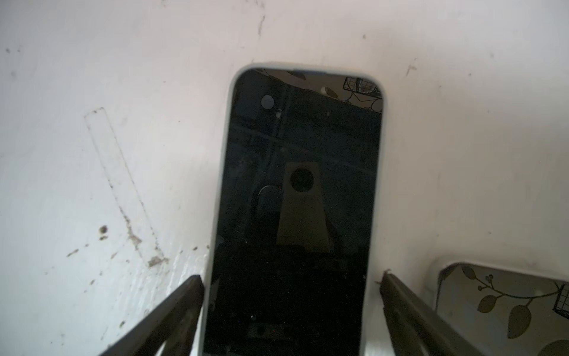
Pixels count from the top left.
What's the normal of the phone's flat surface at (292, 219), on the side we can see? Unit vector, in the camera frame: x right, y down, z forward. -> x=-0.06, y=-0.02, z=-1.00
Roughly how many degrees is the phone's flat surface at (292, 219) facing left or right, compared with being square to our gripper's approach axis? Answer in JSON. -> {"direction": "left", "degrees": 2}
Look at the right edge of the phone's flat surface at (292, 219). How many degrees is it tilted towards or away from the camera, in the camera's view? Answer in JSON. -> {"direction": "towards", "degrees": 1}
